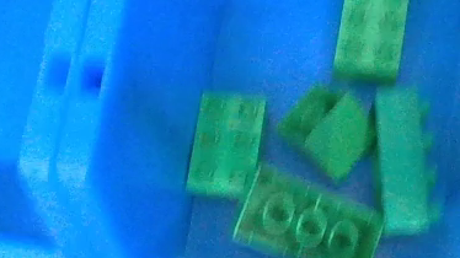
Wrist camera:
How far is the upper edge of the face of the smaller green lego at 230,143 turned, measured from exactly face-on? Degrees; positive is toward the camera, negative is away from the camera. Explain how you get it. Normal (right, down, forward): x=-0.13, y=-0.33, z=-0.93
Result: -18
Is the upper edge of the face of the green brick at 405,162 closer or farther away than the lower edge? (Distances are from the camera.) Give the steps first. Normal (right, down, forward): x=-0.18, y=-0.28, z=-0.94
Result: farther away
